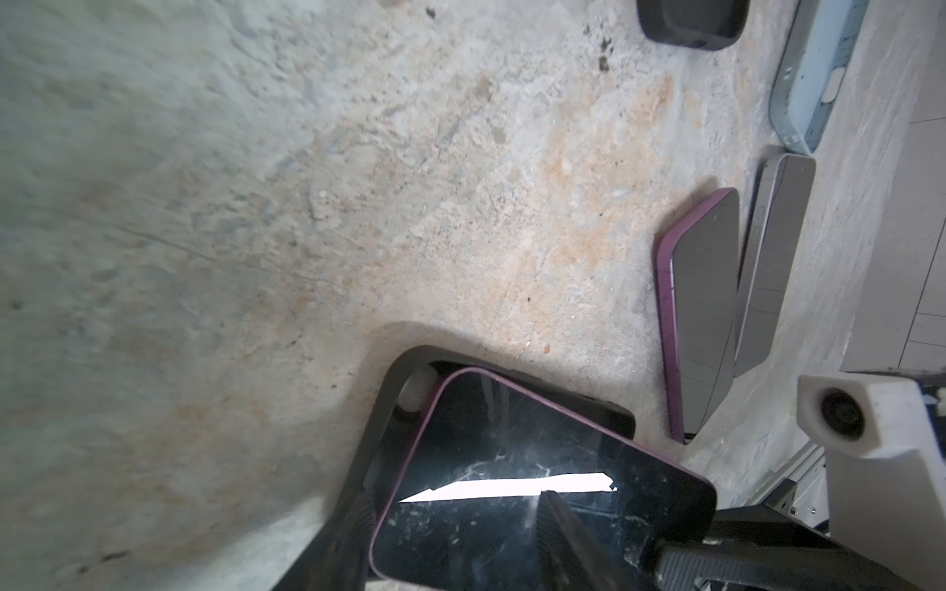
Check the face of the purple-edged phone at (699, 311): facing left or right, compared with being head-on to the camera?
Right
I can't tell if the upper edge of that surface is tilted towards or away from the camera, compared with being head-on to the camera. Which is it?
Towards
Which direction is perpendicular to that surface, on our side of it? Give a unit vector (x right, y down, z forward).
(0.55, 0.19, -0.81)
